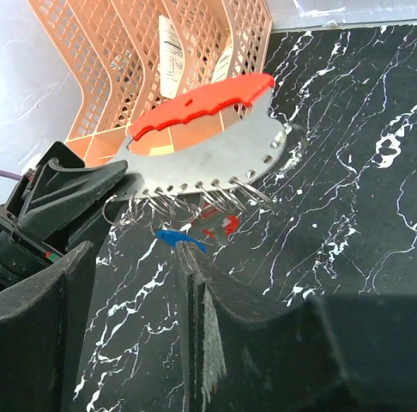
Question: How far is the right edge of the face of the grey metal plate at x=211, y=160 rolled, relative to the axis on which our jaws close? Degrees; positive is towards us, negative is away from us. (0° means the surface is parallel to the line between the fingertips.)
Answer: 41

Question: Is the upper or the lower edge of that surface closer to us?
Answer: The lower edge.

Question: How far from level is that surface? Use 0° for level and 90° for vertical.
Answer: 8 degrees.

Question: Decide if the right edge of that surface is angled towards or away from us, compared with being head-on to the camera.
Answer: Towards.

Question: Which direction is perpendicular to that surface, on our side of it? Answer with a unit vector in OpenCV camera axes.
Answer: [-0.53, -0.53, -0.66]

